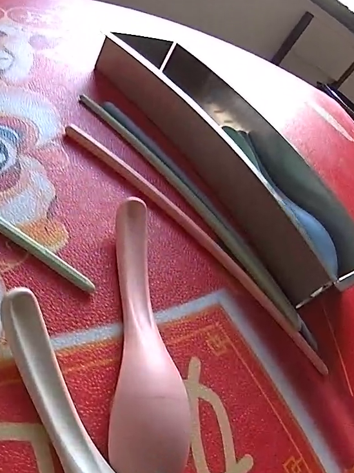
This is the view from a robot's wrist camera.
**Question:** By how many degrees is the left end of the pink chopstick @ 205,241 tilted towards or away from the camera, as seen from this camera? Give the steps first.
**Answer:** Ends: left 66,126; right 326,374
Axis, right to left (right, down, forward): (-0.73, -0.68, 0.11)
Result: 3 deg away

